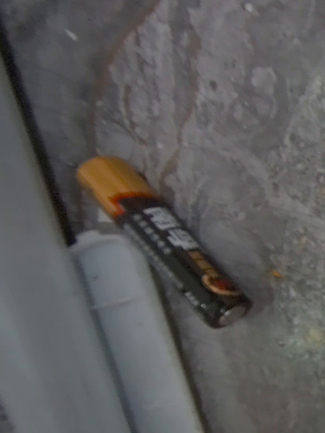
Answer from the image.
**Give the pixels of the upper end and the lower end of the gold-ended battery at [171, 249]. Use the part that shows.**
[93, 158] and [234, 321]

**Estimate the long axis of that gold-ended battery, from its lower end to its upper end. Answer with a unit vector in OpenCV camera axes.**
x=-0.47, y=-0.71, z=0.53

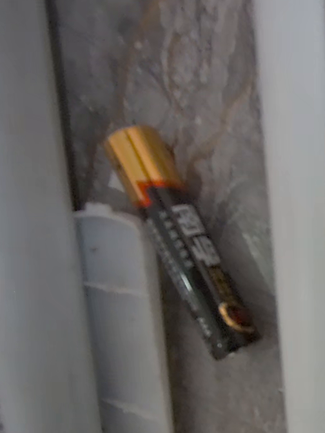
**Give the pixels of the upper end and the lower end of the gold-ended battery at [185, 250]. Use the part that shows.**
[124, 128] and [236, 351]

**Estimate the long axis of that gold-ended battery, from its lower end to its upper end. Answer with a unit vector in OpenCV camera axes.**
x=-0.37, y=-0.88, z=0.30

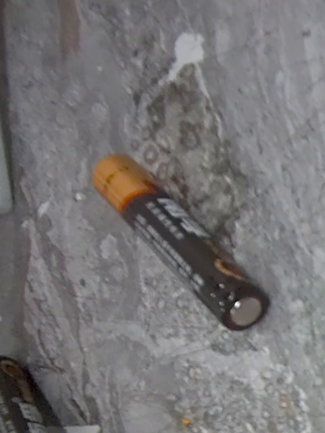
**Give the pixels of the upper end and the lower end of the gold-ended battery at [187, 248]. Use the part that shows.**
[102, 159] and [258, 321]

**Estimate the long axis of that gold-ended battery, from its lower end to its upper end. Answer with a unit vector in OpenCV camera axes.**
x=-0.47, y=-0.53, z=0.71

